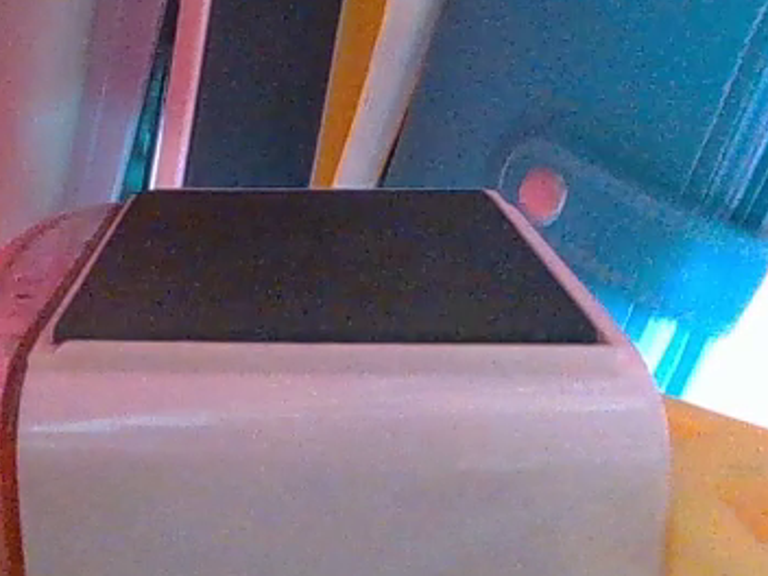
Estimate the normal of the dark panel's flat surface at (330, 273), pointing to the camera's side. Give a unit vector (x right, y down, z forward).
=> x=0.04, y=-0.90, z=-0.43
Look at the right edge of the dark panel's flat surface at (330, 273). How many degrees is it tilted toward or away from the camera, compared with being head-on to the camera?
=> Away by 3 degrees
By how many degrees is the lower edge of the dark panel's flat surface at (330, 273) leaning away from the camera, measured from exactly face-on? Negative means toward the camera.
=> -65
